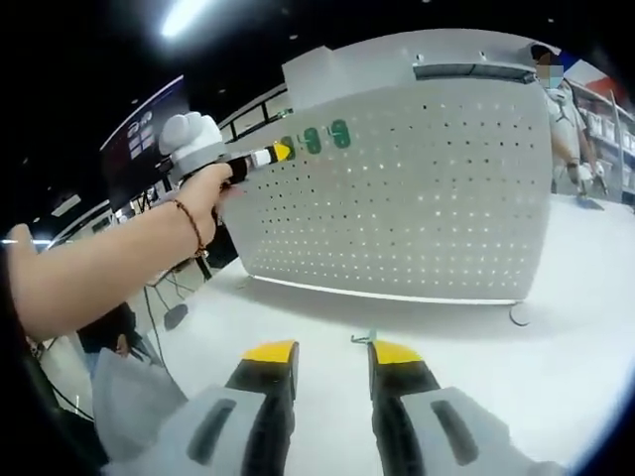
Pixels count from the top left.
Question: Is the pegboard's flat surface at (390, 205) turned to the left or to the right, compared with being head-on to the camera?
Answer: to the left

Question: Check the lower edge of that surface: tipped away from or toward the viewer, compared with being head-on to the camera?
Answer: away from the viewer

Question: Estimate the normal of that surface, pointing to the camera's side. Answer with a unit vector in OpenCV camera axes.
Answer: [-0.49, 0.46, -0.74]

